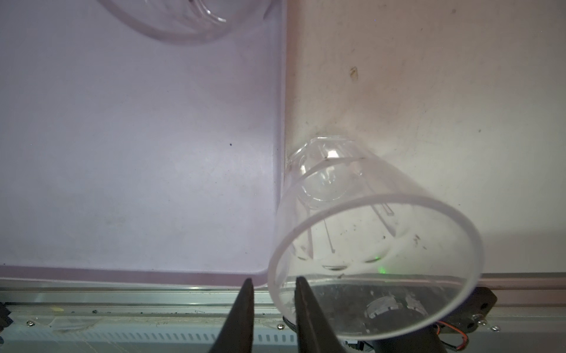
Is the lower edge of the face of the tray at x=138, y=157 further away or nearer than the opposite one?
further away

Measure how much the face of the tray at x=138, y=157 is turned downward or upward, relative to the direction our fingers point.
1 degree down

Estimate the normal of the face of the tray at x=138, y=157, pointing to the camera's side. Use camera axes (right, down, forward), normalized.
[-0.01, 0.46, -0.89]

